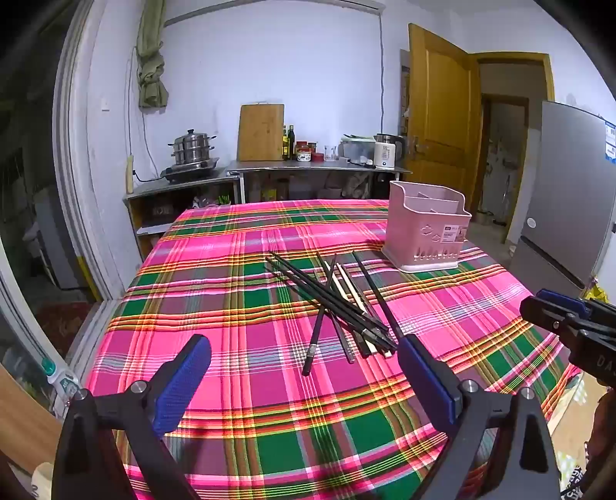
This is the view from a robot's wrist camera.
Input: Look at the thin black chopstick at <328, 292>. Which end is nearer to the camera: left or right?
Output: Right
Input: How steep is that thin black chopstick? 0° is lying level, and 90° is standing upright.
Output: 1°
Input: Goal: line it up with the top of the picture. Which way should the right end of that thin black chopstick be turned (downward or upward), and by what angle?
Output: Turn it up by 34°
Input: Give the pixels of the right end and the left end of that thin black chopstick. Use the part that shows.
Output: <386, 331> and <270, 254>
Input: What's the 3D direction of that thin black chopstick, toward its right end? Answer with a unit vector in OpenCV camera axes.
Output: x=0.68, y=0.38, z=-0.63
